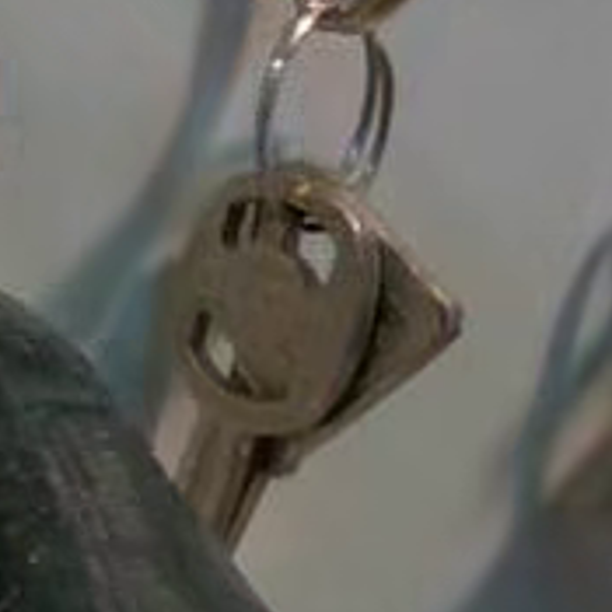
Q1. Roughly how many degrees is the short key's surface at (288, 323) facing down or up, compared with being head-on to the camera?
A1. 5 deg down.

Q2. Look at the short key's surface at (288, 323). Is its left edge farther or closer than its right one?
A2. Farther.

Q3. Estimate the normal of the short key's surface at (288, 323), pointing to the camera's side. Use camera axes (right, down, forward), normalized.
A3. [-0.46, 0.07, -0.88]

